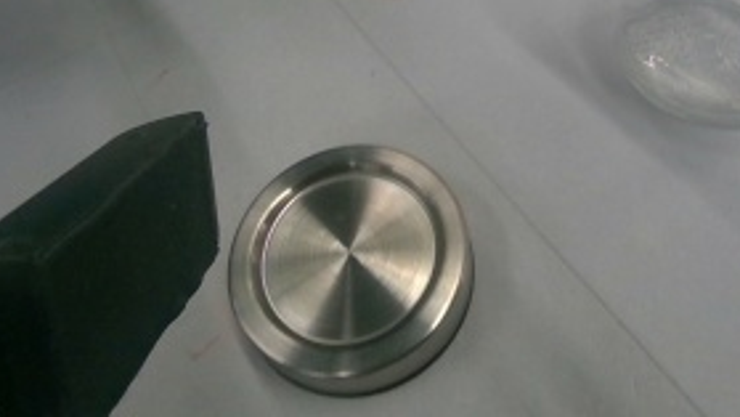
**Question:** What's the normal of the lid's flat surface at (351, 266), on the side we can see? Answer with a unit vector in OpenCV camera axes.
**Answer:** (-0.19, -0.44, -0.87)

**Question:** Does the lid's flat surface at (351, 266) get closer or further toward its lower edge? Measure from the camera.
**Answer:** Closer

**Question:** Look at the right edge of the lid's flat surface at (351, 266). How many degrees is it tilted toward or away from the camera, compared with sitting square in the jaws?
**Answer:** Toward the camera by 5°

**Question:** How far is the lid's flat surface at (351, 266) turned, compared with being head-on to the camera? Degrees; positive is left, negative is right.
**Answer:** 14

